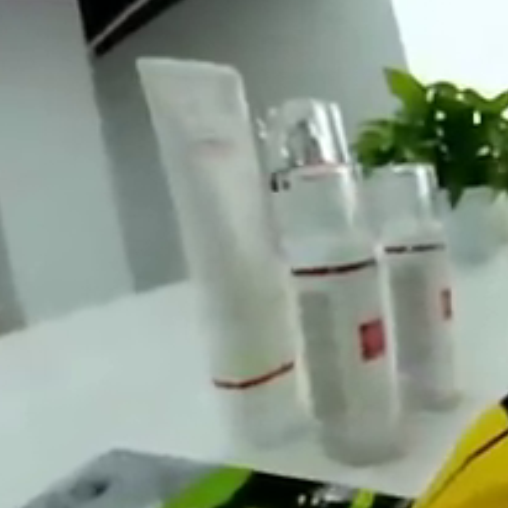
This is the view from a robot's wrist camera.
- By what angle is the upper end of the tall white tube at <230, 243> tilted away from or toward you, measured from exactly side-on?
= Away by 4°
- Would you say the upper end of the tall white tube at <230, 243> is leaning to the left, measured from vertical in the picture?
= Yes
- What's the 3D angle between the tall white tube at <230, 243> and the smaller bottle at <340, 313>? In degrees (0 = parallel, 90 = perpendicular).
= 0°
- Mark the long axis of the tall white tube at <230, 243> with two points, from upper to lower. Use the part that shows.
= <185, 49> and <269, 442>
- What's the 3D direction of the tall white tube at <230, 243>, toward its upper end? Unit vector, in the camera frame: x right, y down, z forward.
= x=-0.19, y=-0.98, z=0.03
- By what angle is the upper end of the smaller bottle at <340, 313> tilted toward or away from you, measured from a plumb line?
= Away by 5°
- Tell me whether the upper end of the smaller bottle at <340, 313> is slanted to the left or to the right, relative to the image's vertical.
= Left
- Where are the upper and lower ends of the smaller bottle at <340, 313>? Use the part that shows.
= <310, 165> and <360, 464>
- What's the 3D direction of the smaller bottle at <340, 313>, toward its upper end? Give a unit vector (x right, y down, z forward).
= x=-0.19, y=-0.98, z=0.03
